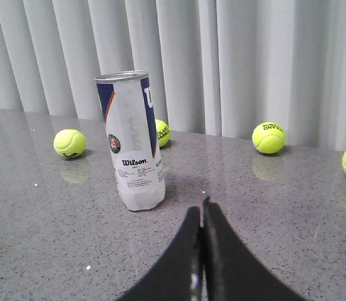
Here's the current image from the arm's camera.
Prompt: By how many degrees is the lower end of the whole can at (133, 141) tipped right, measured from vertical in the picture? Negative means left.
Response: 10

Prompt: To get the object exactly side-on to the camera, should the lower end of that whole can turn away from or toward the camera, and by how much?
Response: turn it toward the camera by 24°

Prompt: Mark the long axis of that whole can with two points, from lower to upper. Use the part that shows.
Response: (145, 209) and (121, 71)

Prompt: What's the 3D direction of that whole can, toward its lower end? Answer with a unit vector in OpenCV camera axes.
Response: [0.11, 0.90, 0.43]

